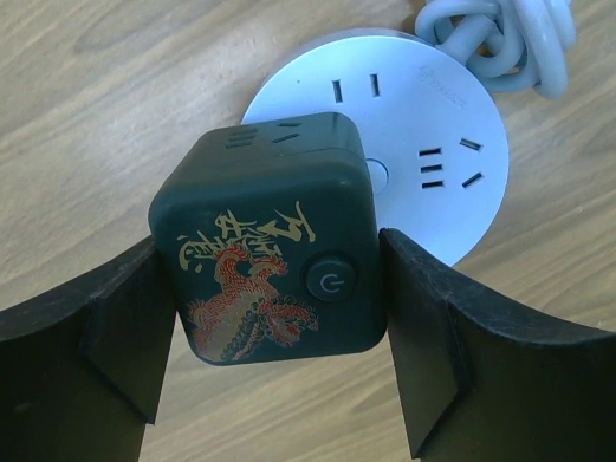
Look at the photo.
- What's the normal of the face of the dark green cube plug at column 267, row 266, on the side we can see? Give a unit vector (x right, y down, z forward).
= x=-0.01, y=0.45, z=-0.89
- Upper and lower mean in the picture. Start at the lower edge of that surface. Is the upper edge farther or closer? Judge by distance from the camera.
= closer
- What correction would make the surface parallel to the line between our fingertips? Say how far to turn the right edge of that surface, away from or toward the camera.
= turn it 1 degree away from the camera
